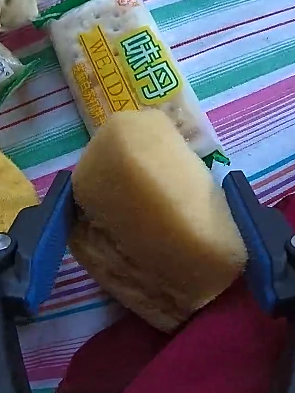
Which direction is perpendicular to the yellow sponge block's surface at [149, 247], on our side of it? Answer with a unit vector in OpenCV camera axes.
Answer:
[-0.42, 0.41, -0.81]
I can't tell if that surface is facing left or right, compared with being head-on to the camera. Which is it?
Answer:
left
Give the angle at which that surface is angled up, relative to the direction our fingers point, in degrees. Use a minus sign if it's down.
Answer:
7
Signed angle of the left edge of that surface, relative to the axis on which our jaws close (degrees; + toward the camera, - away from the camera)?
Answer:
-24
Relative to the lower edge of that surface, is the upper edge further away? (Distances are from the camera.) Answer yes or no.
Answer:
no
